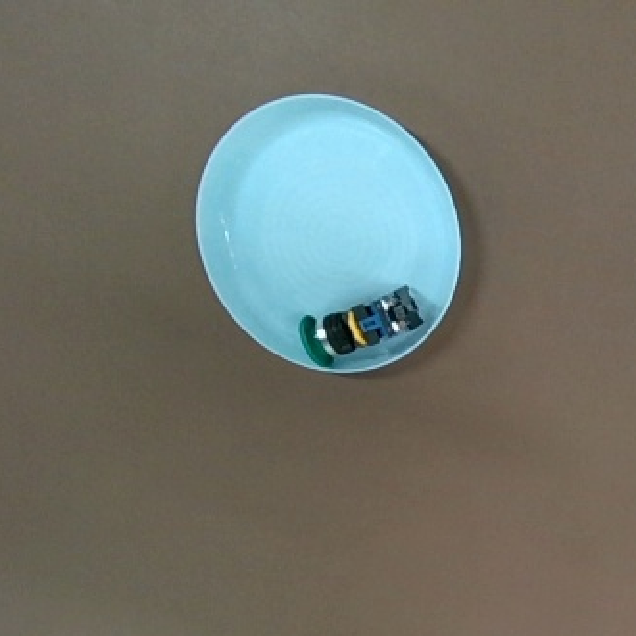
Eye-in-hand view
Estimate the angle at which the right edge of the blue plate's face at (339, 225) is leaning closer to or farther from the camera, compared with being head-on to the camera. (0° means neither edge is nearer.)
21 degrees closer
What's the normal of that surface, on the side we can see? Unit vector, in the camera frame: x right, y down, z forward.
[-0.38, 0.12, -0.91]
